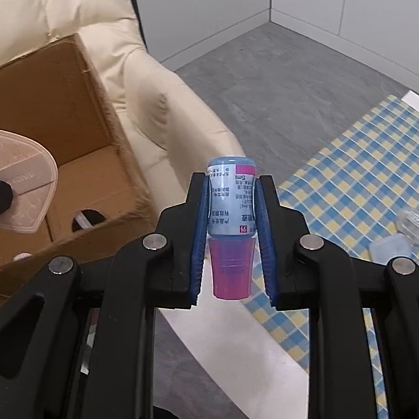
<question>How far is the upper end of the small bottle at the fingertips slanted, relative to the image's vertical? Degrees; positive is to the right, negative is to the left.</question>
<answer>0</answer>
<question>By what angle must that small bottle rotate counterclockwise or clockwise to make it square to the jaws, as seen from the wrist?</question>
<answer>0°</answer>
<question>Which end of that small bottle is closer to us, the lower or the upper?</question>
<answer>Upper</answer>
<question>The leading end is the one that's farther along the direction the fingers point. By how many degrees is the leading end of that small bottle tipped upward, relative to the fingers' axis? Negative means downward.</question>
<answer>64</answer>
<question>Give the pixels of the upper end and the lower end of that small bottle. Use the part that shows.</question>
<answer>(232, 157) and (232, 299)</answer>
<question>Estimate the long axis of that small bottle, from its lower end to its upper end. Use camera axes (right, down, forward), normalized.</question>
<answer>[0.00, -0.99, -0.15]</answer>
